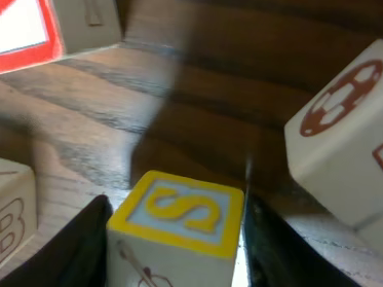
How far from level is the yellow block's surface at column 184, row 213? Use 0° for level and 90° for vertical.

88°.

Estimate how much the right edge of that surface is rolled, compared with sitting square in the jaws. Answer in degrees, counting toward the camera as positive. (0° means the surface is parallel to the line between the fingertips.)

-5

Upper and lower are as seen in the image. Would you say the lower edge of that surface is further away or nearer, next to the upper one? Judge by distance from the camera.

Nearer.

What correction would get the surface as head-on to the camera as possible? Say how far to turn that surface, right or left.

Turn it left by 10°.

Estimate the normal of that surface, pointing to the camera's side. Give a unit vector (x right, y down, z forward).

x=0.11, y=-0.89, z=-0.44

